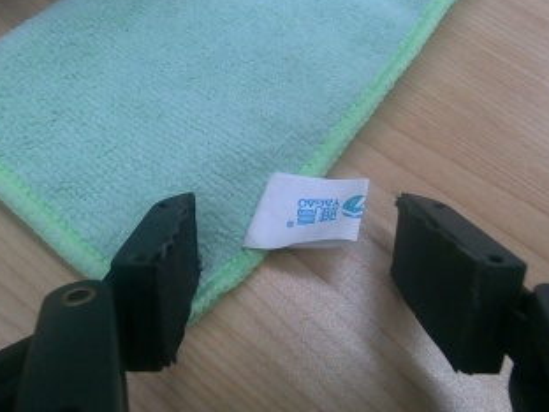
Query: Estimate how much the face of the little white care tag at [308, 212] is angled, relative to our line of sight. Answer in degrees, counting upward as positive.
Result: 19
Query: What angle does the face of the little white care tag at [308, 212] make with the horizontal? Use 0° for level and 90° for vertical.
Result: 8 deg
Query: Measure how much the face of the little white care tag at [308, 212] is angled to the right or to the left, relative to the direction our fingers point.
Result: 11 deg left
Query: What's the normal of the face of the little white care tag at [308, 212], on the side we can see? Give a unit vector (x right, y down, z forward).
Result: [-0.12, -0.34, -0.93]
